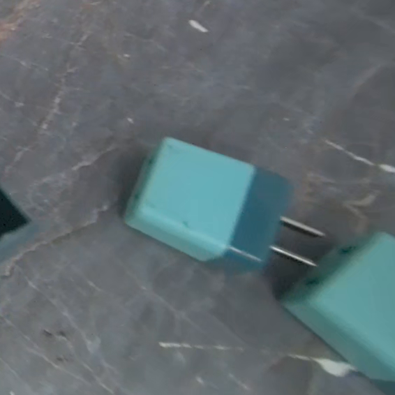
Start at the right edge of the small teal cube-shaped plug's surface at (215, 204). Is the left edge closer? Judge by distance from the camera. Yes.
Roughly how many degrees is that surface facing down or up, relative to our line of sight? 15 degrees up.
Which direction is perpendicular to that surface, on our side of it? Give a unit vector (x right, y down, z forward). [0.32, -0.25, -0.91]
